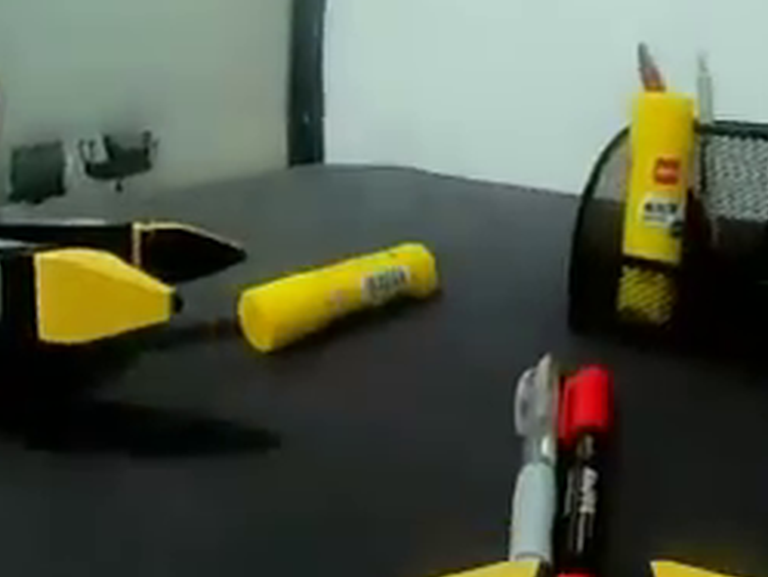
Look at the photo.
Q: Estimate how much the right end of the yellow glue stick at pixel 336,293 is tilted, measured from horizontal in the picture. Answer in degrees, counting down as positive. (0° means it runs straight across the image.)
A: -19
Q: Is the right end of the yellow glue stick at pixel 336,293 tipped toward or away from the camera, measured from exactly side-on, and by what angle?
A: 36° away
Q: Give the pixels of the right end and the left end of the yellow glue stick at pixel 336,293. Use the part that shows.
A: 434,260 and 240,326
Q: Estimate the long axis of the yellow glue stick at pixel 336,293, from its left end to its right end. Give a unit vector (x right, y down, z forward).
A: (0.74, -0.25, 0.63)
